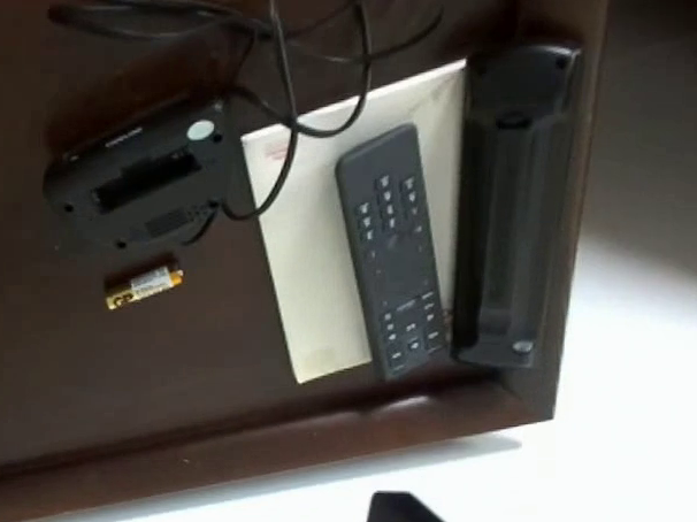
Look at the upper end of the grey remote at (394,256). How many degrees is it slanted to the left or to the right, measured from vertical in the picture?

9 deg left

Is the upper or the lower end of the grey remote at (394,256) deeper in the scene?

lower

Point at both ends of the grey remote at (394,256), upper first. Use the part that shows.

(374,133) and (413,375)

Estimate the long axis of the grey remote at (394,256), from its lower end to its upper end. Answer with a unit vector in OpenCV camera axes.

x=-0.17, y=-0.76, z=-0.62

